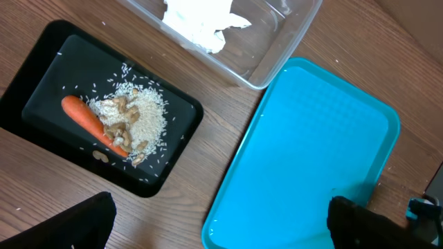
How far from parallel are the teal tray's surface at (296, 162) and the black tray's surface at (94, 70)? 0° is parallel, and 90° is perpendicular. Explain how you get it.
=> Normal (right, down, forward): [0.15, 0.07, -0.99]
Other normal: [0.15, 0.09, -0.98]
Result: 1°.
